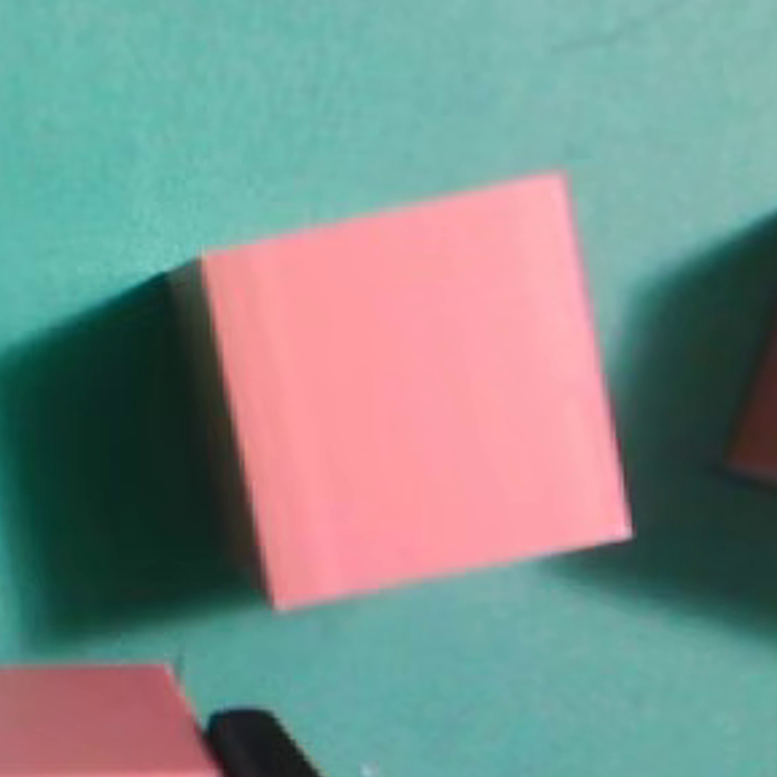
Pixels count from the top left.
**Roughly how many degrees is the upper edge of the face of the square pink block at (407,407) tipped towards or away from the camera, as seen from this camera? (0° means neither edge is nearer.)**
5 degrees towards the camera.

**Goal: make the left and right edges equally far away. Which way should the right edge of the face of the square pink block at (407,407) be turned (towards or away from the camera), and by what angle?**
Turn it 14 degrees towards the camera.

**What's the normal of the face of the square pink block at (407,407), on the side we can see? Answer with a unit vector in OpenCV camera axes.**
(0.23, 0.07, -0.97)

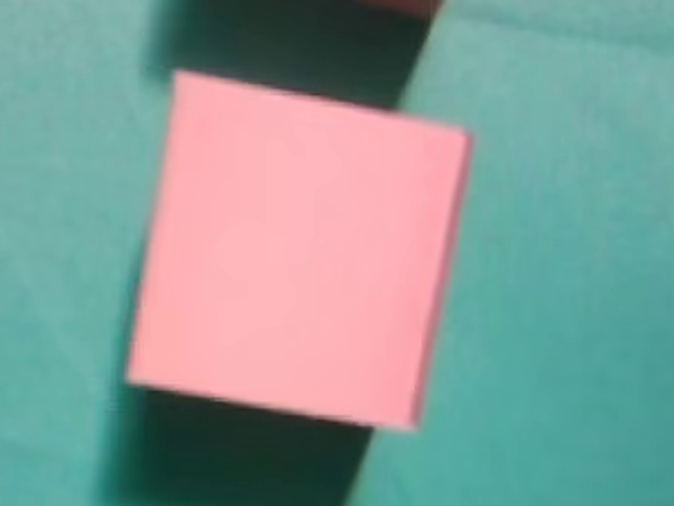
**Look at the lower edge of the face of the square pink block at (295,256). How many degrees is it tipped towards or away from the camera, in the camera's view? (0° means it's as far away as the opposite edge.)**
2 degrees towards the camera.

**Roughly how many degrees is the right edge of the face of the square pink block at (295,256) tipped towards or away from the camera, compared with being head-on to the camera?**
3 degrees away from the camera.

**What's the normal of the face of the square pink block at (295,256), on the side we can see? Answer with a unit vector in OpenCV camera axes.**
(0.09, -0.04, -1.00)

